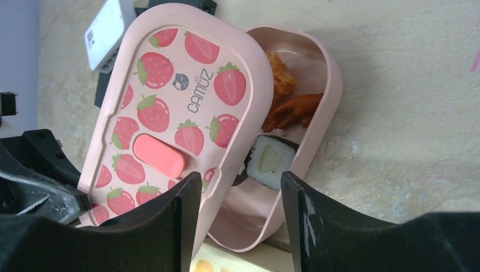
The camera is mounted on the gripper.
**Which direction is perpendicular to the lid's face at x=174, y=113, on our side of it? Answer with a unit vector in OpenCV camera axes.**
x=-0.22, y=0.20, z=-0.95

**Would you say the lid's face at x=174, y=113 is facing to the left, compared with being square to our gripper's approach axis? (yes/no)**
Yes

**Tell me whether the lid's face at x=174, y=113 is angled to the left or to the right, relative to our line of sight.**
Left

